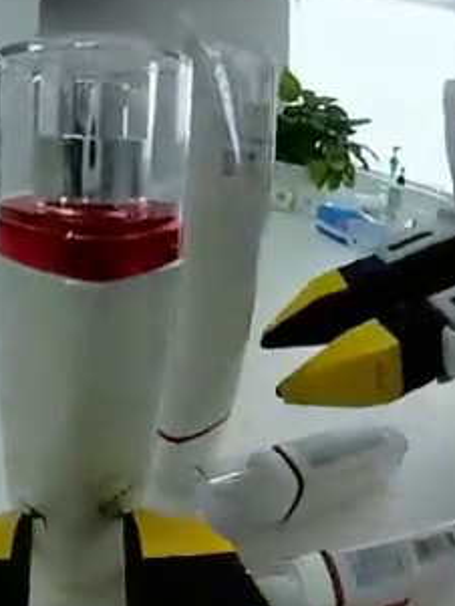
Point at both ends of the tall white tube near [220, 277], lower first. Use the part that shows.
[170, 507] and [239, 44]
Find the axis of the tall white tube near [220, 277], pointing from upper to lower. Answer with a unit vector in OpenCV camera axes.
[-0.17, 0.94, 0.30]
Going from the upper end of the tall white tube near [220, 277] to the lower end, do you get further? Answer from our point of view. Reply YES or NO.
YES
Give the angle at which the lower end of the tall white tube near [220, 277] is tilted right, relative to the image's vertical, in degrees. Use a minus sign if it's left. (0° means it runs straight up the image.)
-8
